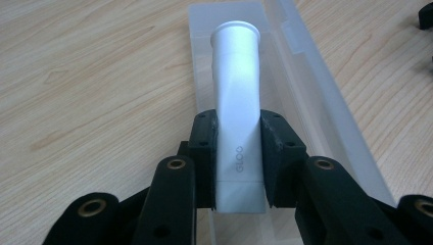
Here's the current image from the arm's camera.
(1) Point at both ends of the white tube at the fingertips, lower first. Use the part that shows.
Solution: (x=239, y=212) and (x=234, y=20)
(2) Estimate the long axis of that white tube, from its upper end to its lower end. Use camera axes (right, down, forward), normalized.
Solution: x=-0.01, y=0.95, z=-0.31
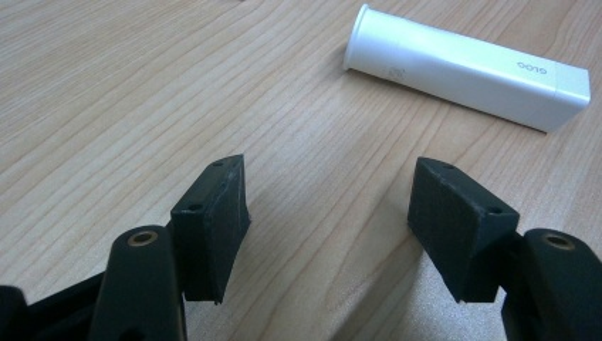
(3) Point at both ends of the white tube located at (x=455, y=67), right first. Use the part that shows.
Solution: (x=584, y=108) and (x=351, y=34)
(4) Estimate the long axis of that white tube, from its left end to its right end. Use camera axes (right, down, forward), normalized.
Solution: x=0.93, y=0.36, z=-0.13
